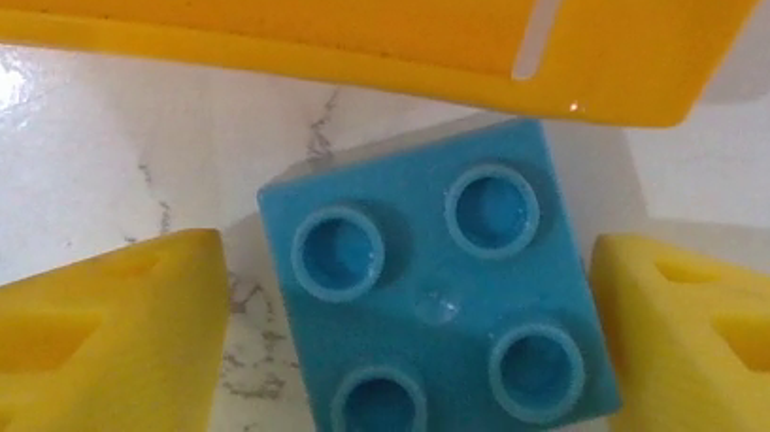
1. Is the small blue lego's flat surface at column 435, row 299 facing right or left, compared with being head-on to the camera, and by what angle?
0 deg
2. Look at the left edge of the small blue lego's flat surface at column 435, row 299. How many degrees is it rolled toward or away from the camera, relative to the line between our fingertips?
away by 2 deg
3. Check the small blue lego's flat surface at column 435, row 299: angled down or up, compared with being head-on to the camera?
down
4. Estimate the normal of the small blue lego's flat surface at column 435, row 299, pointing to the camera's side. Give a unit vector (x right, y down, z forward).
[-0.07, 0.22, -0.97]
